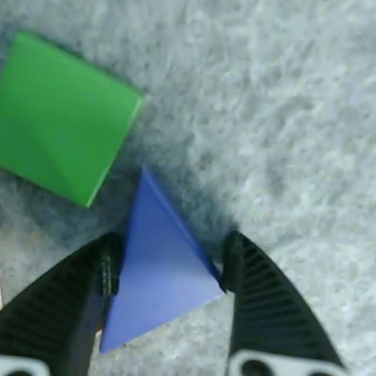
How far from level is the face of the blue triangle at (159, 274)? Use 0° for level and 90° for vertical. 3 deg
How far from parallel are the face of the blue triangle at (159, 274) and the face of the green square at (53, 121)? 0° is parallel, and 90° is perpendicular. 4 deg
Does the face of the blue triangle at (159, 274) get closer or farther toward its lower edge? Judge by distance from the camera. farther
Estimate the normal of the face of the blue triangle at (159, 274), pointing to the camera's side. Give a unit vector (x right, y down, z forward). [0.01, 0.35, -0.94]
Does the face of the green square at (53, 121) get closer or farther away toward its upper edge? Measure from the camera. closer
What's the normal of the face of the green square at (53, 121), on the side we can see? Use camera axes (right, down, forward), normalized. [0.07, 0.32, -0.94]
